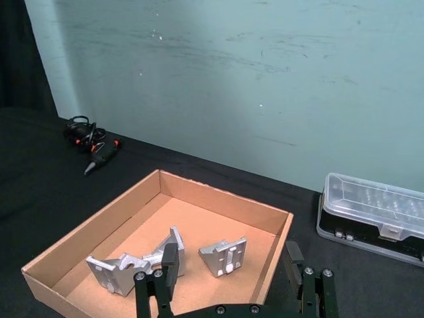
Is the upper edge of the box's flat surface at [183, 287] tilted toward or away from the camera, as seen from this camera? away
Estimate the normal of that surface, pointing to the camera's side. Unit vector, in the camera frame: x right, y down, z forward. x=0.06, y=-0.87, z=-0.48
